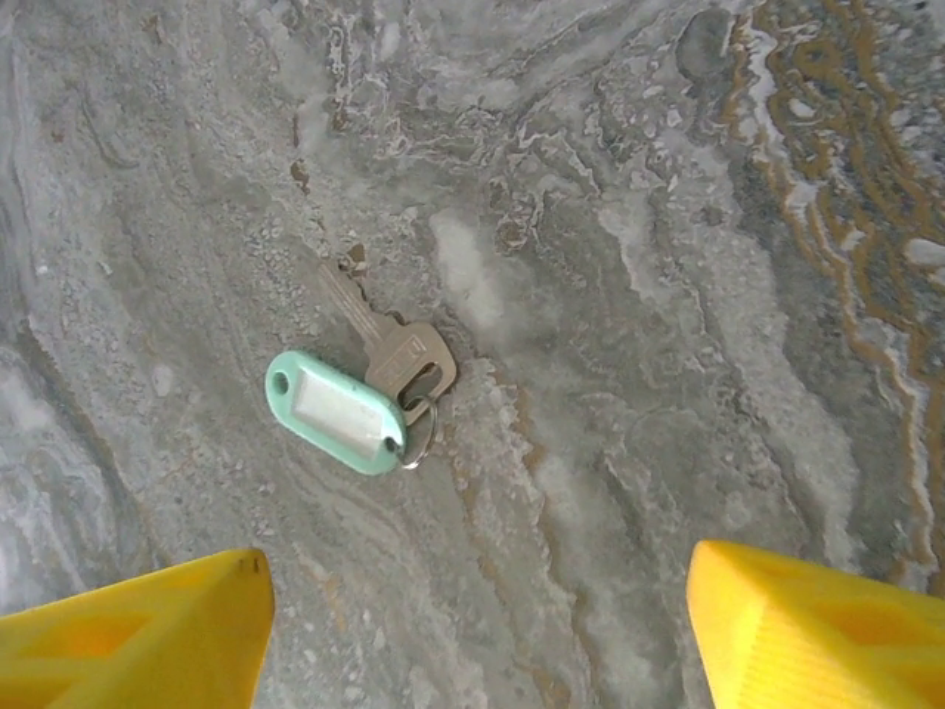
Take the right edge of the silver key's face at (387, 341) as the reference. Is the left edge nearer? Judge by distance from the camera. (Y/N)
N
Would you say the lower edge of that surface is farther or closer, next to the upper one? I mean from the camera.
closer
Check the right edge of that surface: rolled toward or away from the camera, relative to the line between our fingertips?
toward
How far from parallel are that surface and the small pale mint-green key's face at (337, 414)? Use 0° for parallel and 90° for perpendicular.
11°
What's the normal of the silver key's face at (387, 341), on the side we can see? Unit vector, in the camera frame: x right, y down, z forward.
[-0.43, -0.11, -0.90]
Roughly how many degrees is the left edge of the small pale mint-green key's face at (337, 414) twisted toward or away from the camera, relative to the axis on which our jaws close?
27° away
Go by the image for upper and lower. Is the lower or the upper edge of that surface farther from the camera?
lower
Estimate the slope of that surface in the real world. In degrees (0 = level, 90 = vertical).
9°
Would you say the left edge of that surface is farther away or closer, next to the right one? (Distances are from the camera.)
farther away
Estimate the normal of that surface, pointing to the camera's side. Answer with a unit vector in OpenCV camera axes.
[-0.46, 0.08, -0.88]
